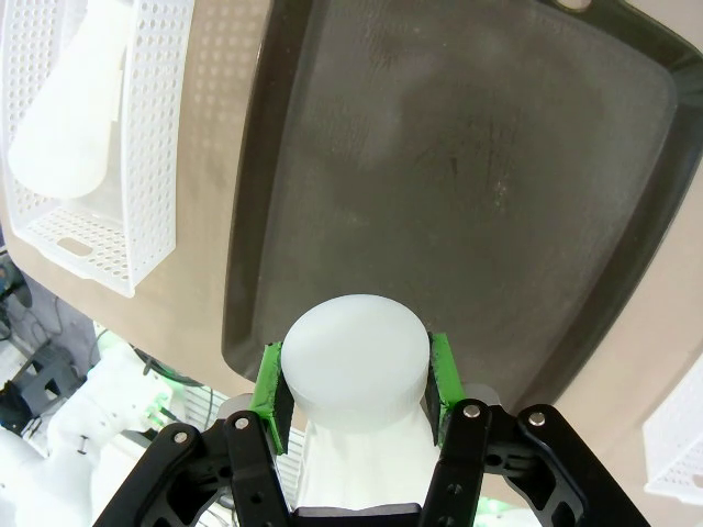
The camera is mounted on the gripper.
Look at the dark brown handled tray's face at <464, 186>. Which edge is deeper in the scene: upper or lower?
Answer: Lower.
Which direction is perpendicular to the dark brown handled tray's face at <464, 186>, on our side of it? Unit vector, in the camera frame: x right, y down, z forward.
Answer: (-0.27, 0.44, -0.86)
